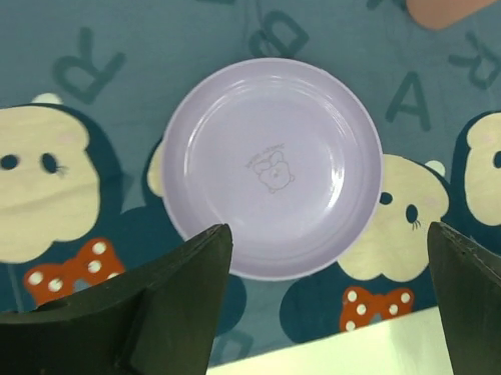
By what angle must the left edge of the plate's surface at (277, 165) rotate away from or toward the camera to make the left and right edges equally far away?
turn it 4° away from the camera
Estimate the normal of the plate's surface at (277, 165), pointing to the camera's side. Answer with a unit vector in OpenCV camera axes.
x=0.00, y=0.02, z=-1.00
